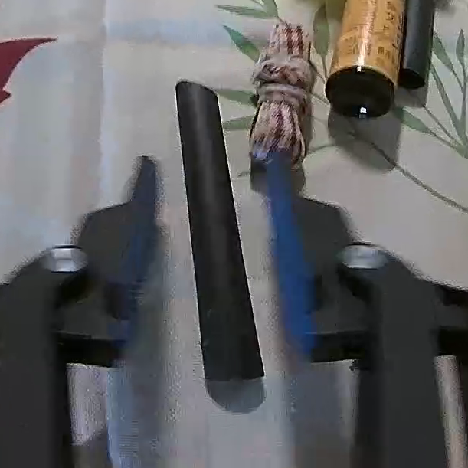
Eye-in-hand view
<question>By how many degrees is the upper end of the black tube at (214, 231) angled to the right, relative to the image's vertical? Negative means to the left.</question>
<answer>-8</answer>
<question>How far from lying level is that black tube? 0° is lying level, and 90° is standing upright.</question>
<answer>4°.</answer>
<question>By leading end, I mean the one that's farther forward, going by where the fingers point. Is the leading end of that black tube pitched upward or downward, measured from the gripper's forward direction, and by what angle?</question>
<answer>Up by 30°.</answer>
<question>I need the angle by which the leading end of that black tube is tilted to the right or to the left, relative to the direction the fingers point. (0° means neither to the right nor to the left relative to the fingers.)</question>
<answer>Left by 8°.</answer>
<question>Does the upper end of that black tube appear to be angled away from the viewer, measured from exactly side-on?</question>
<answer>Yes.</answer>
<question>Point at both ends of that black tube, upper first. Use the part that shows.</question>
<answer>(193, 79) and (236, 381)</answer>
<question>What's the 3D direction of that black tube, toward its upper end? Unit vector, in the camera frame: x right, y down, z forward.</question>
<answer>x=-0.15, y=-0.92, z=0.37</answer>
